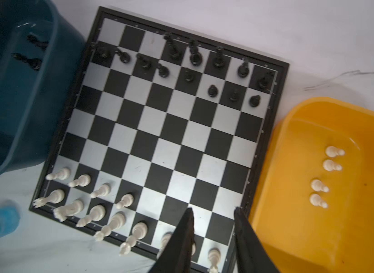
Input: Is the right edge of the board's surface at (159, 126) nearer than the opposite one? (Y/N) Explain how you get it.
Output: Normal (right, down, forward): [-0.20, -0.03, -0.98]
Result: Y
